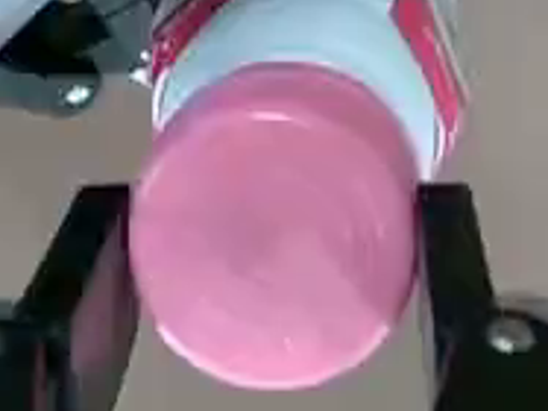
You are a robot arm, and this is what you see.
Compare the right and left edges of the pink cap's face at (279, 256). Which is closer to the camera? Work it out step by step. Normal (right, down, forward): [-0.16, 0.27, -0.95]
Result: right
